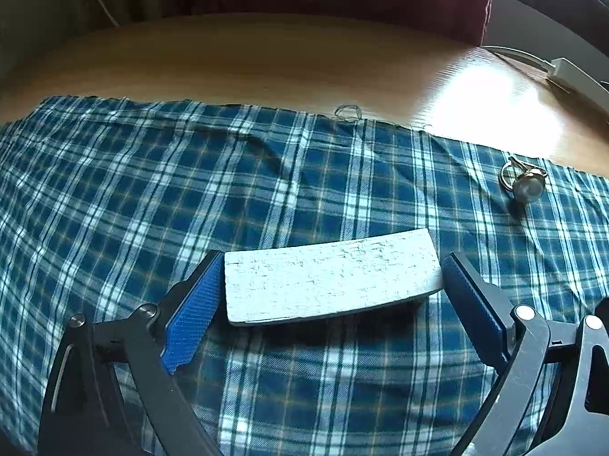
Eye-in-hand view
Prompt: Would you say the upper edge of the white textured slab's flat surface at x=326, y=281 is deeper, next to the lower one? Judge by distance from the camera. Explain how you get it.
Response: Normal (right, down, forward): x=-0.05, y=-0.46, z=-0.89
Result: Yes

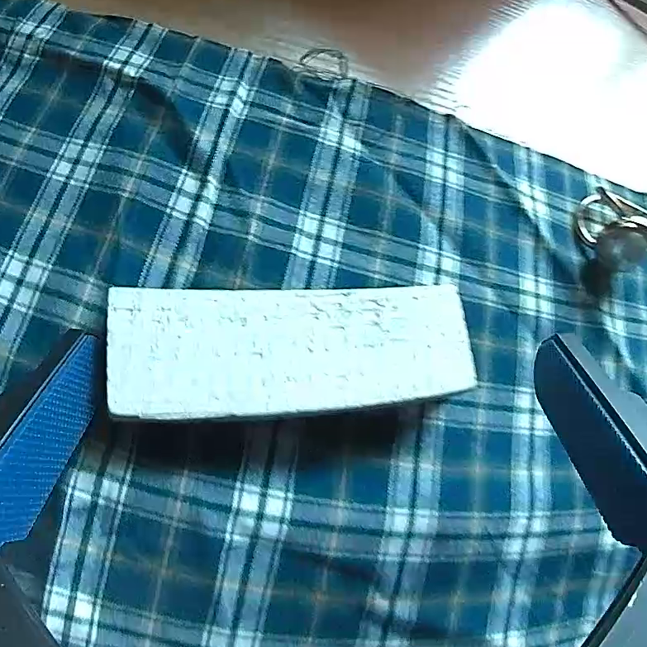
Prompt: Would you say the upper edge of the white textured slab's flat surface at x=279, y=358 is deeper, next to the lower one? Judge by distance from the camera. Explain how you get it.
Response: Normal (right, down, forward): x=0.28, y=-0.29, z=-0.92
Result: Yes

